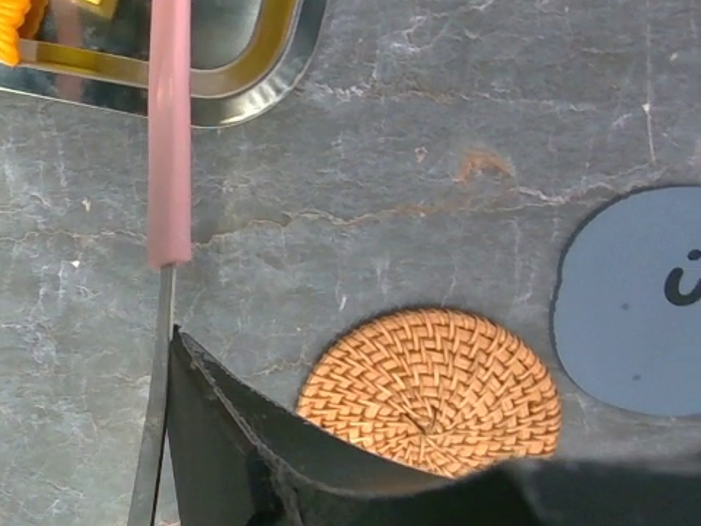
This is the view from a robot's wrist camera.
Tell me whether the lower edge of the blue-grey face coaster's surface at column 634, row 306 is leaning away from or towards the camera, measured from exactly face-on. Away
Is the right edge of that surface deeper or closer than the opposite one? Deeper
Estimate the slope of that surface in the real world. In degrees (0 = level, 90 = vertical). 0 degrees
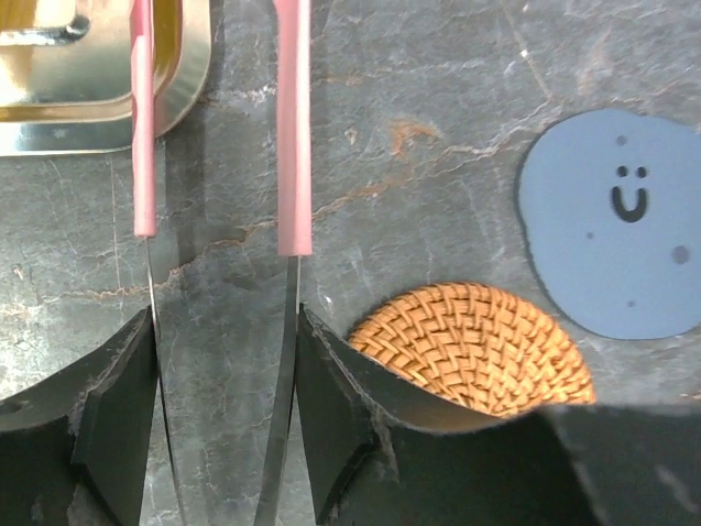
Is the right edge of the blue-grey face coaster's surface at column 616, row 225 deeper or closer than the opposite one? Deeper
